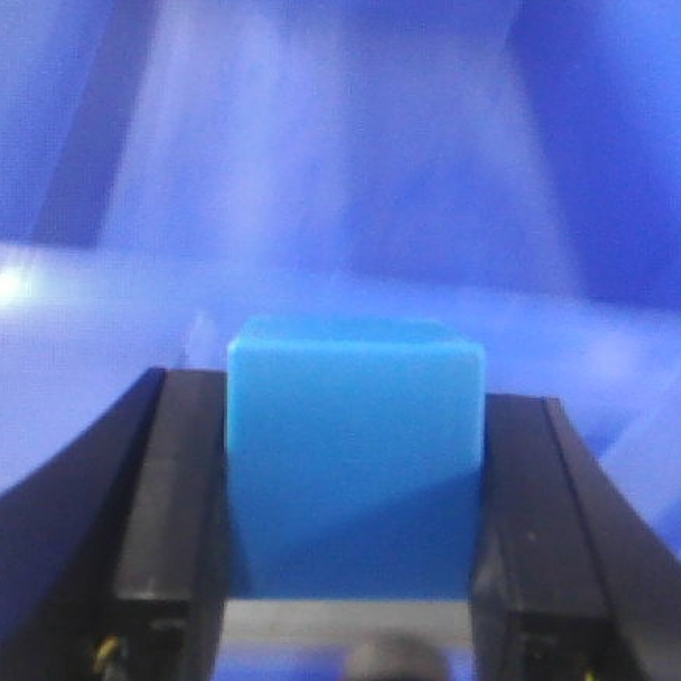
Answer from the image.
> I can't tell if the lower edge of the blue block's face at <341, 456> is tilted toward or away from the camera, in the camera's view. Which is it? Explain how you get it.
Normal (right, down, forward): (0.02, 0.26, -0.96)
Result: away
